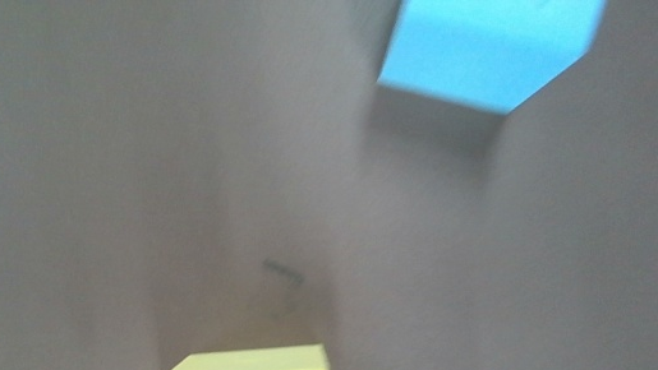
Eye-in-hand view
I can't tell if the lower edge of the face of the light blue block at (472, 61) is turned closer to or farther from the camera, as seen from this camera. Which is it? farther
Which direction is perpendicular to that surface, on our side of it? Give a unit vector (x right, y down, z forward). (-0.26, 0.95, -0.18)
